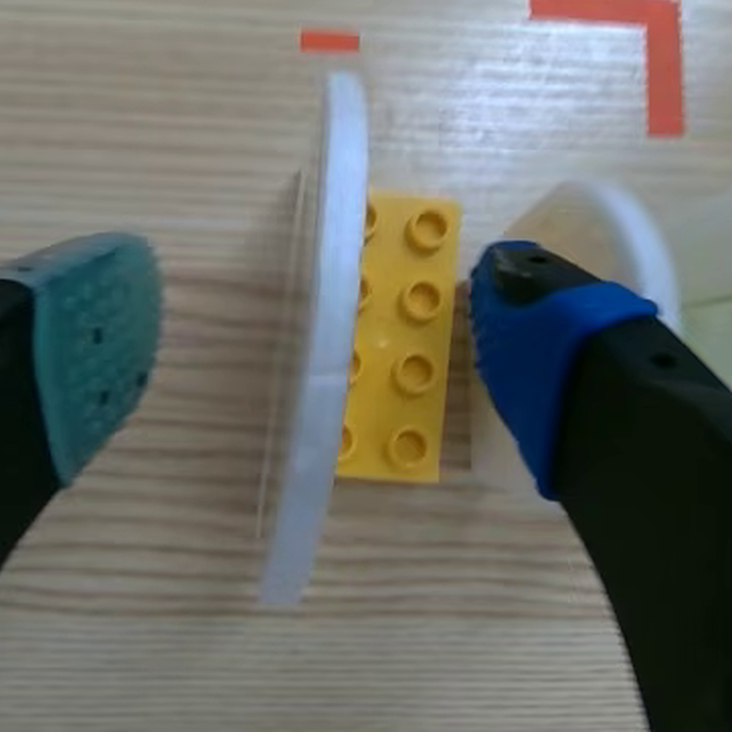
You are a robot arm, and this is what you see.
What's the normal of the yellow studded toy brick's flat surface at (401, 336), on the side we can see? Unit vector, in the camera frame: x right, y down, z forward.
(0.11, -0.03, -0.99)
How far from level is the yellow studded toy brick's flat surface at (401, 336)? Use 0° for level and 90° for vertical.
1°.
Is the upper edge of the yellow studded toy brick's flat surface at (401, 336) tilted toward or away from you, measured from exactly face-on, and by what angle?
Away from me by 4°.
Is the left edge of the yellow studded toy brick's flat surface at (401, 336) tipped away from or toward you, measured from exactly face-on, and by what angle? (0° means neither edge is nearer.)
Toward me by 9°.
